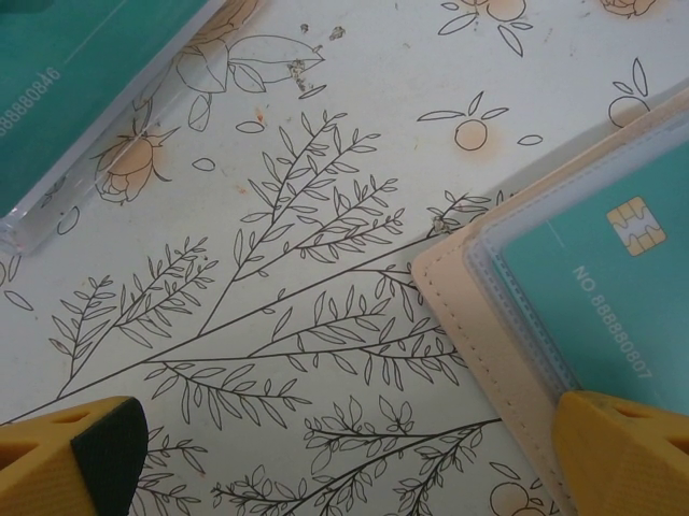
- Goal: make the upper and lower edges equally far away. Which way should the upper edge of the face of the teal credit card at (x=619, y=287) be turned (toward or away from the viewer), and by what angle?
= turn it 3 degrees toward the viewer
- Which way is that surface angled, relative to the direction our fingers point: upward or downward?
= up
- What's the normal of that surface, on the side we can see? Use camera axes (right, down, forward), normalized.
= (-0.10, -0.11, -0.99)
